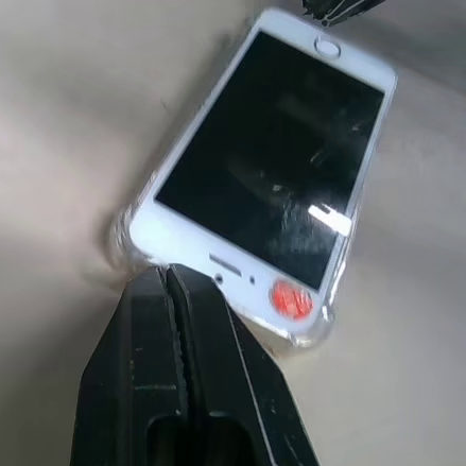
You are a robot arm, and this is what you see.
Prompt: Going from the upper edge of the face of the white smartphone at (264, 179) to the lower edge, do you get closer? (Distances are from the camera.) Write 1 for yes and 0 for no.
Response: 1

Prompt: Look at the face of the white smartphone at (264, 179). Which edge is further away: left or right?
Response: right

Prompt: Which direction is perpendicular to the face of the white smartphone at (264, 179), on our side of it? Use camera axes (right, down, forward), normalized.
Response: x=0.37, y=-0.47, z=-0.80

